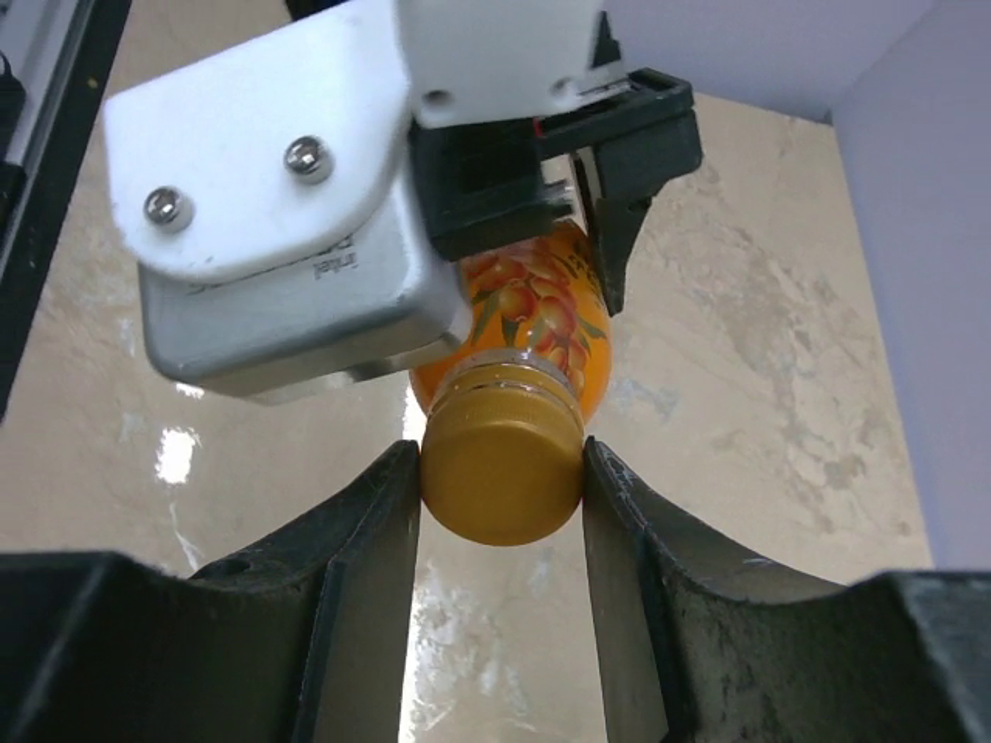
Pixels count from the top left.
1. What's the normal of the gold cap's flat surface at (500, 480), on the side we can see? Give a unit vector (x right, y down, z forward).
[-0.03, 0.38, -0.92]
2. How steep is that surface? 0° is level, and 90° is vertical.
46°
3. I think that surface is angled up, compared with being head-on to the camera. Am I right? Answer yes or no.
no
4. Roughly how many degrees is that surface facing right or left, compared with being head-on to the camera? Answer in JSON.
{"direction": "left", "degrees": 1}
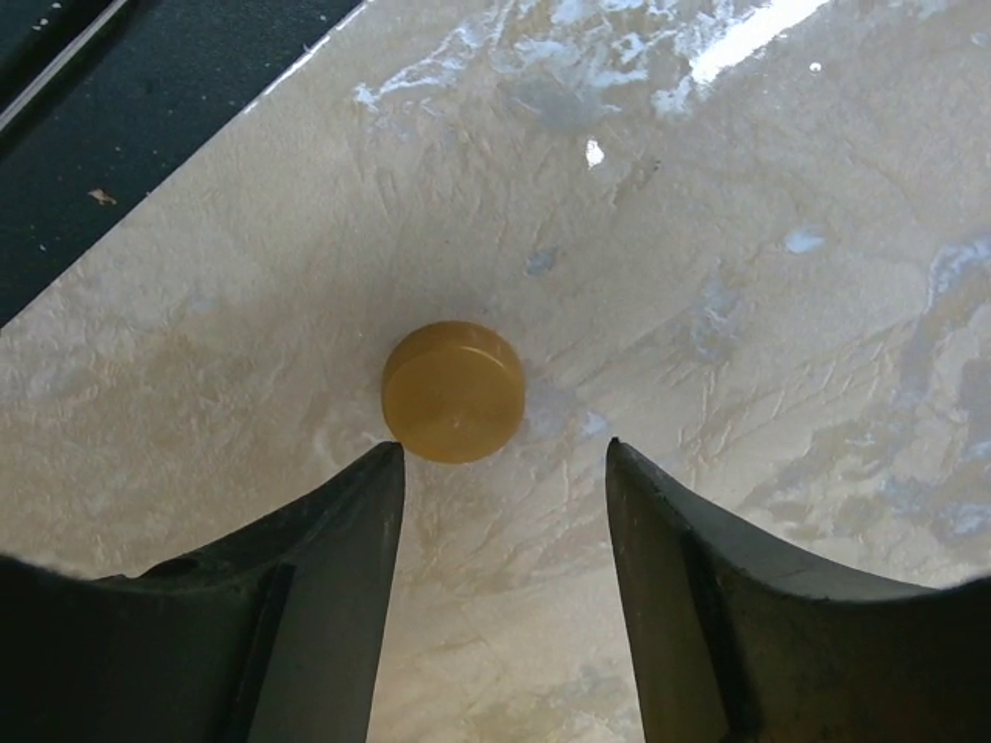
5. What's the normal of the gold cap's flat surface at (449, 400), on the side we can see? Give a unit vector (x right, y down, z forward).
[0.08, 0.43, -0.90]
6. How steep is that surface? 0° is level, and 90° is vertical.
3°
